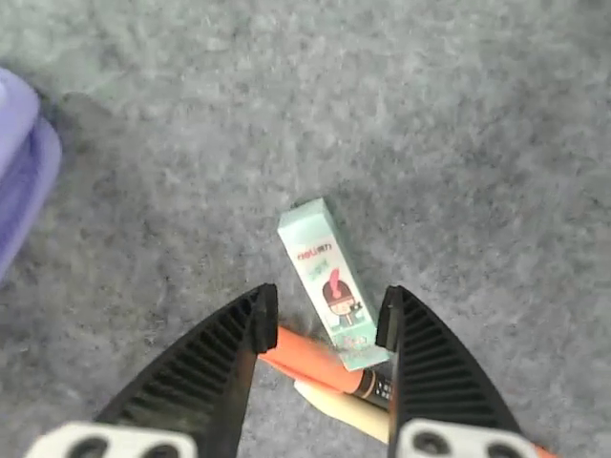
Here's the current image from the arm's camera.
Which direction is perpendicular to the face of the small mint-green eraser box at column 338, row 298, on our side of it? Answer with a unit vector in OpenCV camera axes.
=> [-0.01, 0.35, -0.94]
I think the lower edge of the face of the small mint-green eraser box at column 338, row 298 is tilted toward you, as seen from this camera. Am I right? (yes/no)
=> No.
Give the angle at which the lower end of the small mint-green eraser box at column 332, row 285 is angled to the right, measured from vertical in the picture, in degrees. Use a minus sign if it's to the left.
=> 25
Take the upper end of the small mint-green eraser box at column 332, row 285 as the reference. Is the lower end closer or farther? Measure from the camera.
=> Farther.
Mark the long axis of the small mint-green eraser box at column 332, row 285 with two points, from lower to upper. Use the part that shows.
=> column 371, row 366 and column 296, row 207
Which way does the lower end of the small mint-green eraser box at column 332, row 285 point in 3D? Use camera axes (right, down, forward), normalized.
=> [0.41, 0.86, 0.30]
